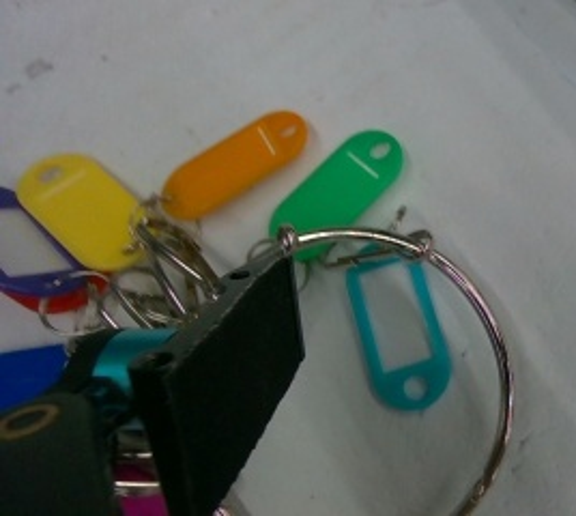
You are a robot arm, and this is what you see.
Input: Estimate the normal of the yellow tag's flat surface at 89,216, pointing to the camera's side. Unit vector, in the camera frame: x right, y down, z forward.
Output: x=-0.28, y=-0.28, z=-0.92
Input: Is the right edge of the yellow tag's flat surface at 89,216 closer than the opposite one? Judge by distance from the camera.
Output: Yep
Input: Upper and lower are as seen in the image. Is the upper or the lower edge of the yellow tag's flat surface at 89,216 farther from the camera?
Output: Upper
